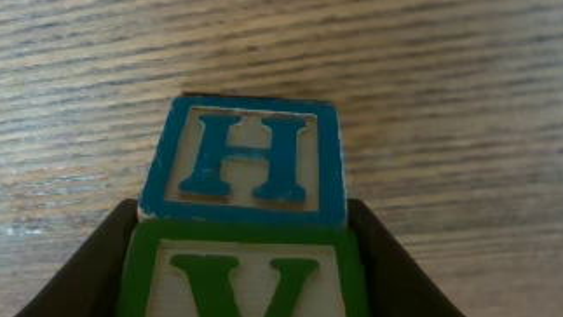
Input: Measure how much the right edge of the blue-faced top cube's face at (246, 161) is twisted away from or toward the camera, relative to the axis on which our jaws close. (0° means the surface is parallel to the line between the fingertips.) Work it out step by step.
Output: Normal (right, down, forward): x=0.04, y=-0.78, z=-0.63
Line between the fingertips: x=1.00, y=0.00, z=0.06
Result: 0 deg
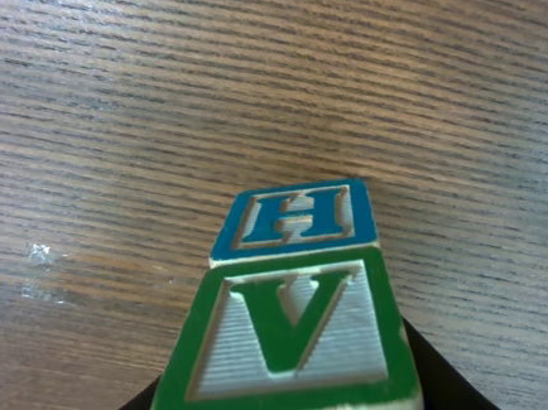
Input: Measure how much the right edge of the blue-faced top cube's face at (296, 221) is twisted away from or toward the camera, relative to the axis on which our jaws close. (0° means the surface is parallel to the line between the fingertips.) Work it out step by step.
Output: Normal (right, down, forward): x=-0.15, y=-0.88, z=-0.46
Line between the fingertips: x=1.00, y=0.01, z=-0.10
Result: Toward by 7 deg
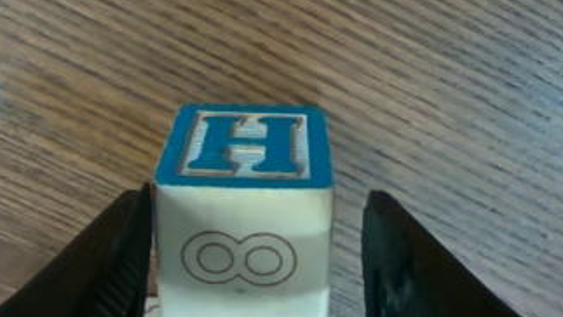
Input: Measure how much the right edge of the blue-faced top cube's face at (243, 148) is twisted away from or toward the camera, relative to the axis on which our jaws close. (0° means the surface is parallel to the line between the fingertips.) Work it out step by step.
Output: Normal (right, down, forward): x=0.03, y=-0.86, z=-0.51
Line between the fingertips: x=1.00, y=0.00, z=0.04
Result: 0 deg
